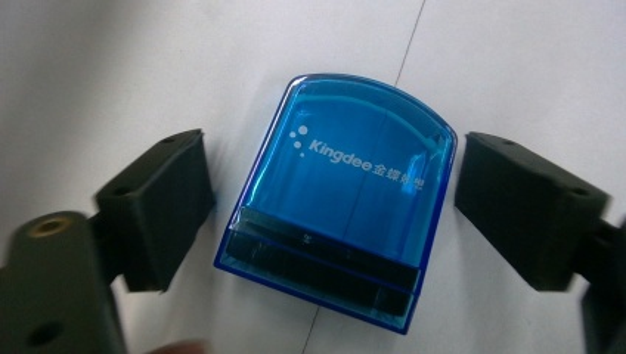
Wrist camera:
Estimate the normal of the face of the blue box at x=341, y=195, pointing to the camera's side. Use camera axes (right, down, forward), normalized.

(0.06, -0.15, -0.99)

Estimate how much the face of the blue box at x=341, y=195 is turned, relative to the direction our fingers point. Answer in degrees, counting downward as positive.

-26

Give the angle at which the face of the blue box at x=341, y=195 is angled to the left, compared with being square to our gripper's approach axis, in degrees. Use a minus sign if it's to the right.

-4

